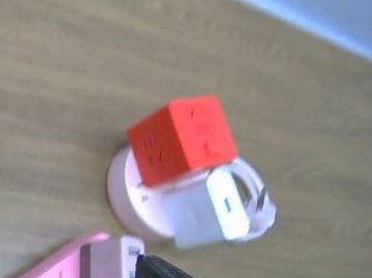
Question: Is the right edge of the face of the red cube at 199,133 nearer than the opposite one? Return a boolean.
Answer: false

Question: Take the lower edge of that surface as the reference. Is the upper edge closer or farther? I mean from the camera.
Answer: farther

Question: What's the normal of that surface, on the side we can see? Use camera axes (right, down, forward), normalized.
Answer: [0.66, -0.36, -0.67]

